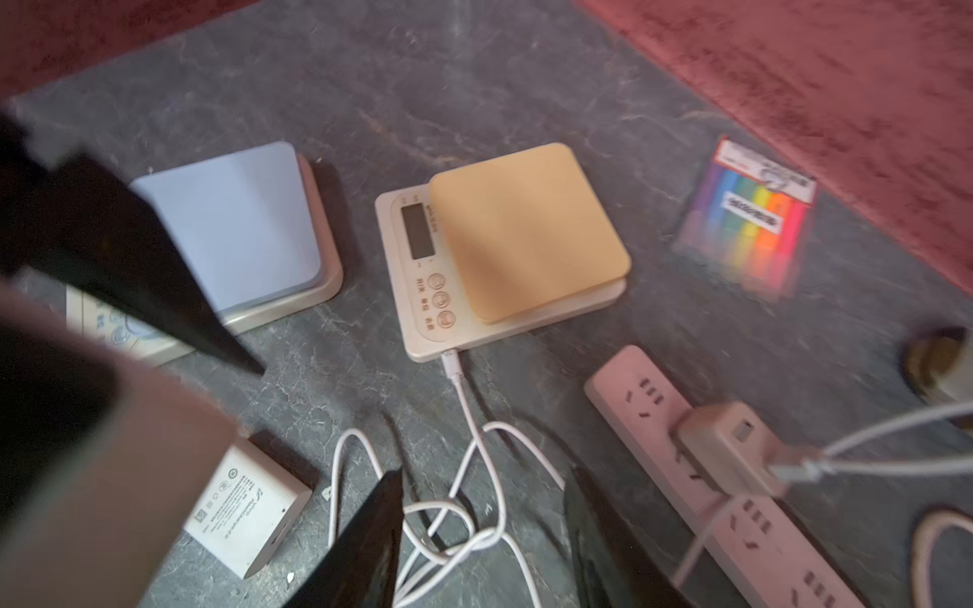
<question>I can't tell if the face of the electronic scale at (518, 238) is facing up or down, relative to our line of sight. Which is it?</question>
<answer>Up.</answer>
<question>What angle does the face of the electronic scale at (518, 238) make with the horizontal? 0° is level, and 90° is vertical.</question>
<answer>1 deg.</answer>
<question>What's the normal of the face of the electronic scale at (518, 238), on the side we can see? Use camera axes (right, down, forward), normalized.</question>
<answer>x=0.07, y=-0.36, z=-0.93</answer>
